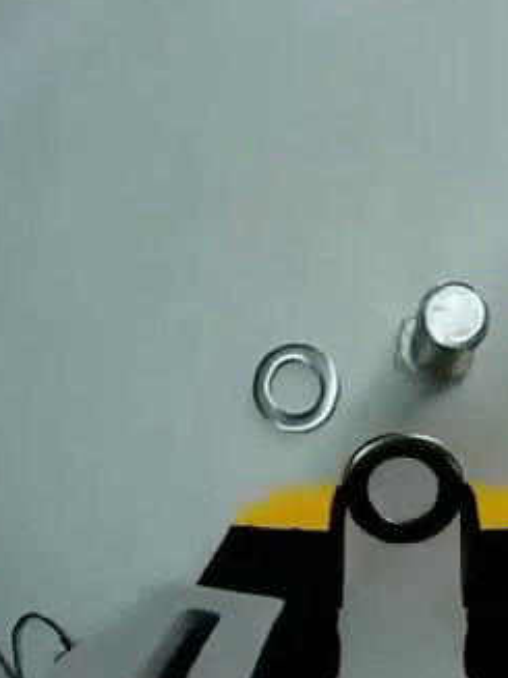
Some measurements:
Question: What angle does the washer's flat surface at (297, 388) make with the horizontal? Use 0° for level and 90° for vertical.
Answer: 0°.

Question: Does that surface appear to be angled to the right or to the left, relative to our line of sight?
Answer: To the left.

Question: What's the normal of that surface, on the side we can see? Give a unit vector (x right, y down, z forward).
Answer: [-0.31, -0.15, -0.94]

